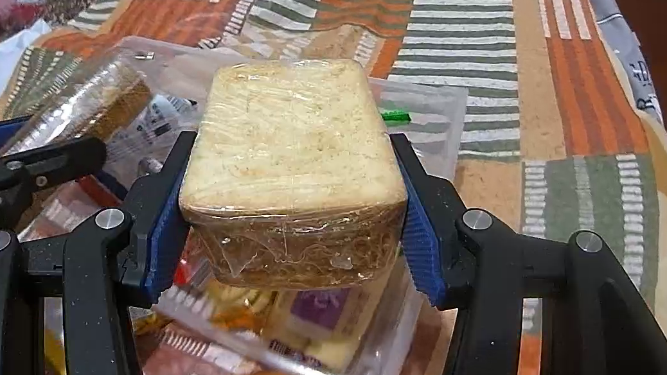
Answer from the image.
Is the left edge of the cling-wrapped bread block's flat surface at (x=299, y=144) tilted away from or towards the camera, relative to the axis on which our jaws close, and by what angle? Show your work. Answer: Normal (right, down, forward): x=0.03, y=-0.64, z=-0.77
Line between the fingertips: x=0.99, y=-0.02, z=0.11
Result: Away by 3 deg.
